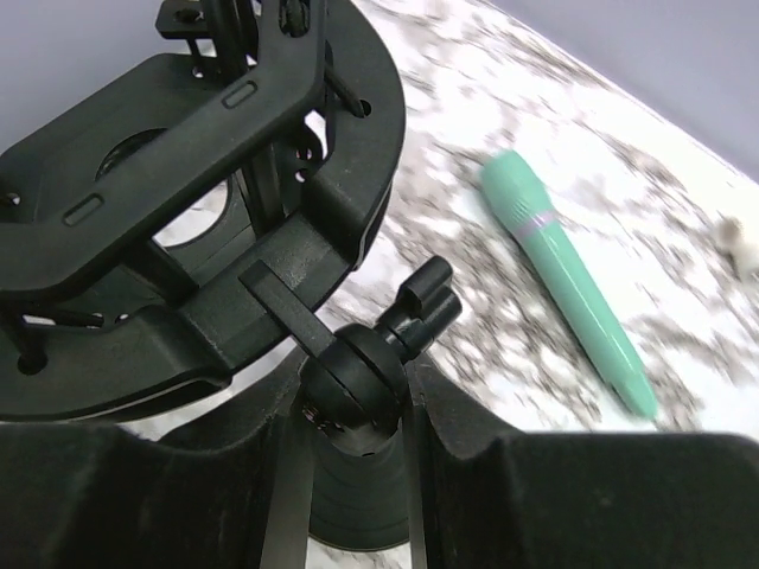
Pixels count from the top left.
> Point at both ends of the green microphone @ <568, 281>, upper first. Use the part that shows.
<493, 158> and <650, 418>
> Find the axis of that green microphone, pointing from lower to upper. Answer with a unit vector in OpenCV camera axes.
[-0.46, -0.87, 0.17]
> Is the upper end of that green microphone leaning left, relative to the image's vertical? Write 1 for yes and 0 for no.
1
